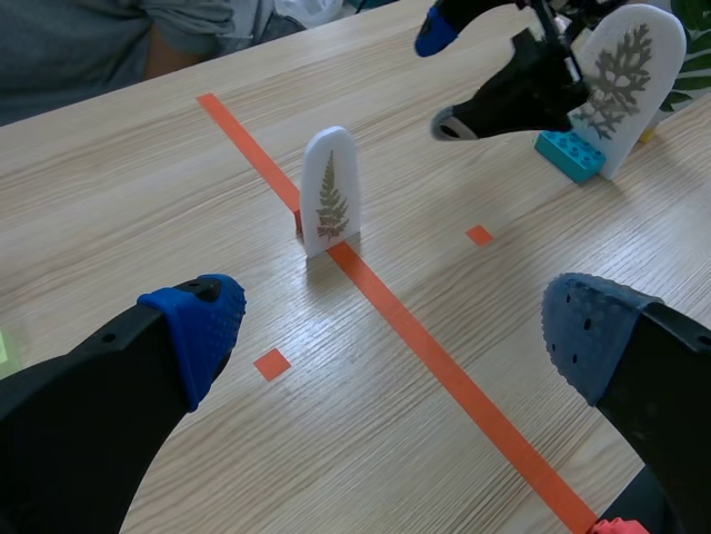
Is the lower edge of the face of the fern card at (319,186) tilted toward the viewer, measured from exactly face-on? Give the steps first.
Normal (right, down, forward): x=0.58, y=0.62, z=-0.53
Result: No.
